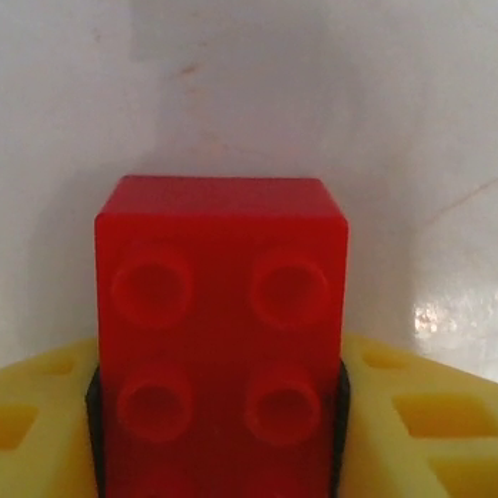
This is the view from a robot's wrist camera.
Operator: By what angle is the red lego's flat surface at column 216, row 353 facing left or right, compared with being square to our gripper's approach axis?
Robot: 2° right.
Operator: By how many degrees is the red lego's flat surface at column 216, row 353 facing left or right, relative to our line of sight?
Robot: 2° right.
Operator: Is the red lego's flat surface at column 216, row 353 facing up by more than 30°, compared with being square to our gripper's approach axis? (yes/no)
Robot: No.
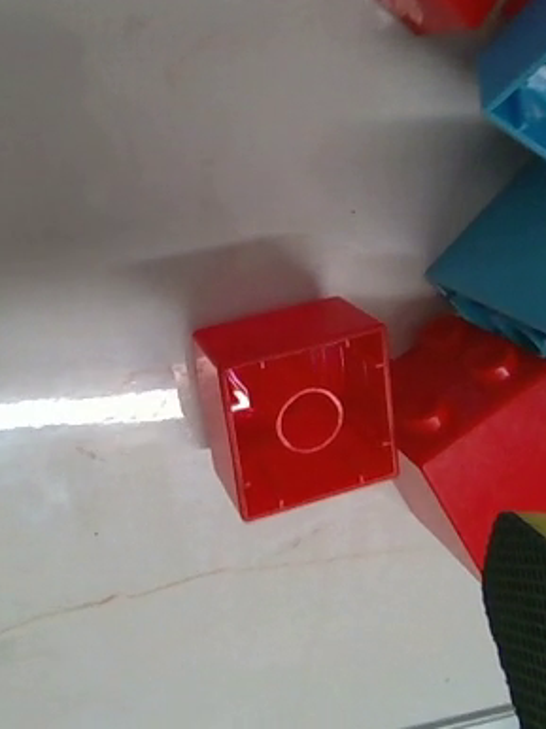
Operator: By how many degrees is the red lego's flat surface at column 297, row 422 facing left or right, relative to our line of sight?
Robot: 26° right.
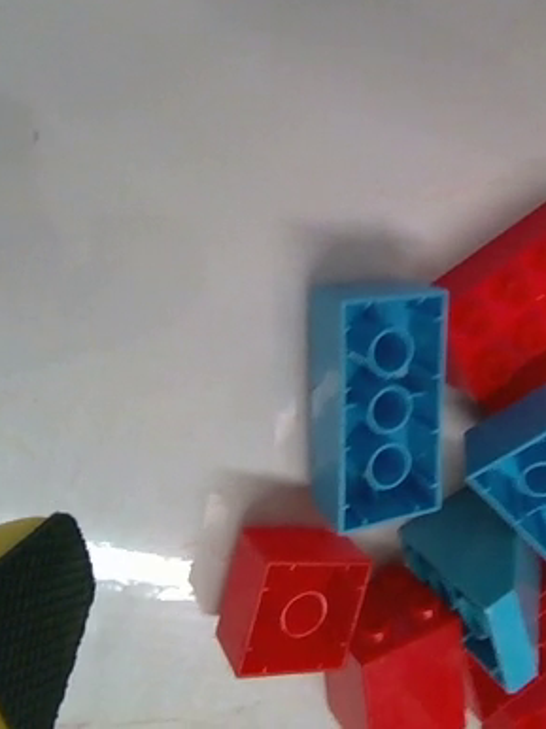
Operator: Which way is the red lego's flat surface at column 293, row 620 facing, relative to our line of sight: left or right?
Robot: Right.
